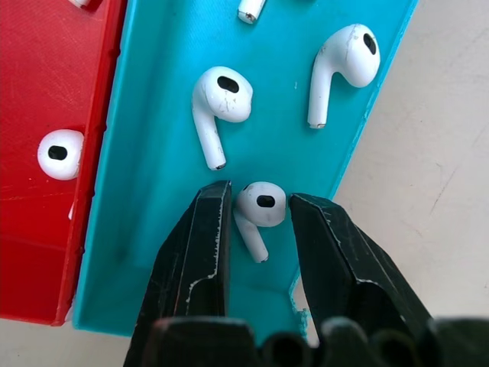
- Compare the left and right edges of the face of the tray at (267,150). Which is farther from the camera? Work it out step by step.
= Normal (right, down, forward): x=0.10, y=0.30, z=-0.95
Result: The right edge.
